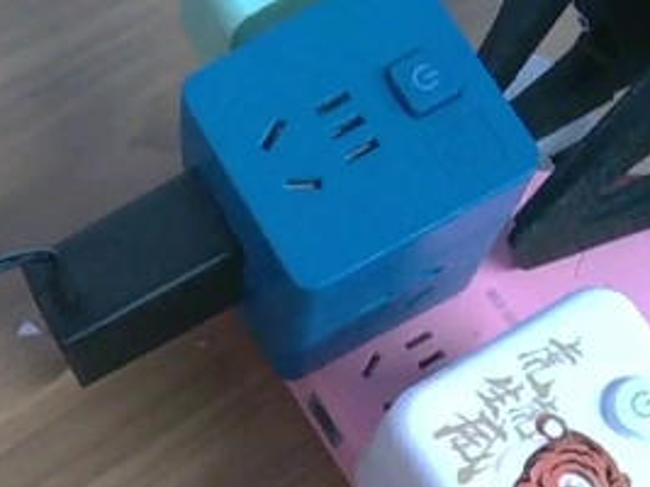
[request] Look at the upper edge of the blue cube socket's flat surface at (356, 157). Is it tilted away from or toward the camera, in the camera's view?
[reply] away from the camera
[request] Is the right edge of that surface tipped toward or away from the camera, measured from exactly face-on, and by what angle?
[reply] 7 degrees away from the camera
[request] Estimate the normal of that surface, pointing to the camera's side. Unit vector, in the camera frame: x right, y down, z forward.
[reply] (0.08, -0.44, -0.89)
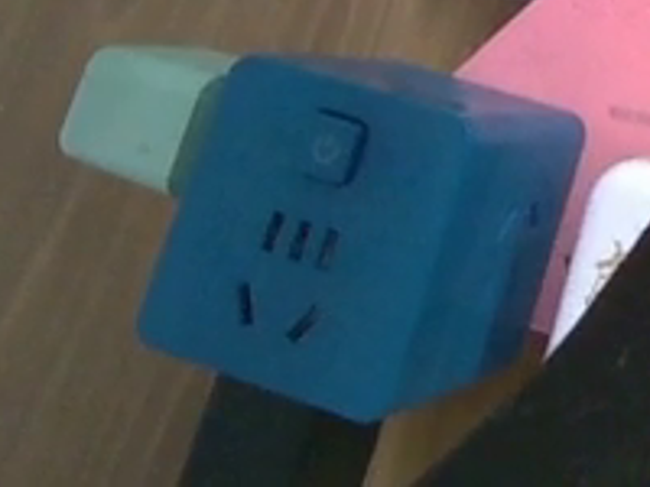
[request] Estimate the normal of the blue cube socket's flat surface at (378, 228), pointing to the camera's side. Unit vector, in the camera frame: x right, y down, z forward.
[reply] (-0.52, 0.05, -0.85)
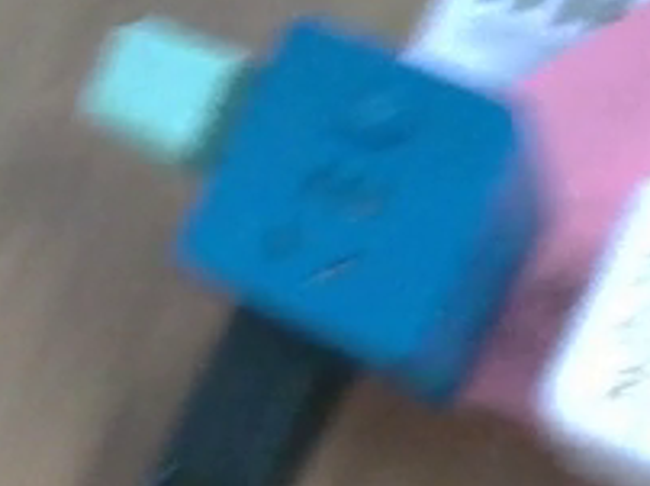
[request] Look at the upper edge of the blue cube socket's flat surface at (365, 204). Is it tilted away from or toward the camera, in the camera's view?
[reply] away from the camera
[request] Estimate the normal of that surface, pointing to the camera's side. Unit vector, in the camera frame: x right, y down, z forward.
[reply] (-0.25, -0.30, -0.92)
